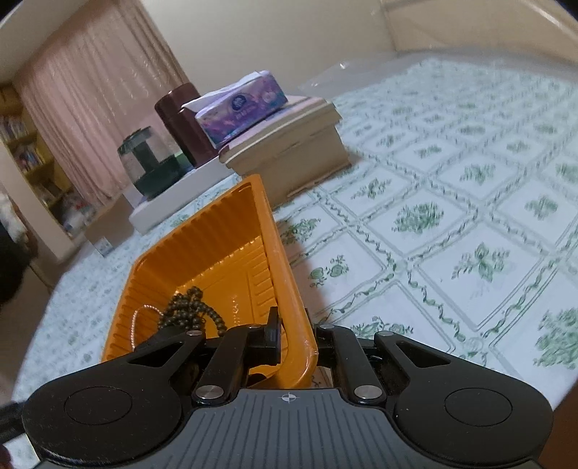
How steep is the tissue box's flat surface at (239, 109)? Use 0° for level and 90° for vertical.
86°.
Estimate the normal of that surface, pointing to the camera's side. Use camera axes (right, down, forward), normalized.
[0.31, 0.38, -0.87]
